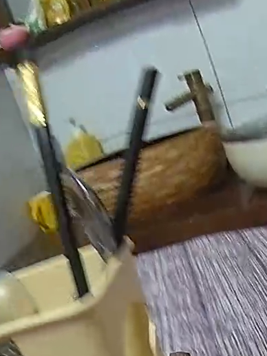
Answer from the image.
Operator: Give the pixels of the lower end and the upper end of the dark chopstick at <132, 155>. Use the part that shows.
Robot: <116, 245> and <151, 67>
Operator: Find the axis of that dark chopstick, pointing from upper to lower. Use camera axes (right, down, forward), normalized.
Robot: (-0.17, 0.97, -0.17)
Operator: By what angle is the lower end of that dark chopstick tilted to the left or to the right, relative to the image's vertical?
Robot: 11° left
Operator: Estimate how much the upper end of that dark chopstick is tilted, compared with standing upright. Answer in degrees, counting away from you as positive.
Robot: 20
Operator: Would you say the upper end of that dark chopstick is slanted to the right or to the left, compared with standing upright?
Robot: right
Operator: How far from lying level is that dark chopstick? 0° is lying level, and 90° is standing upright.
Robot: 55°
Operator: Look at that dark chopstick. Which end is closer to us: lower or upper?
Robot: lower
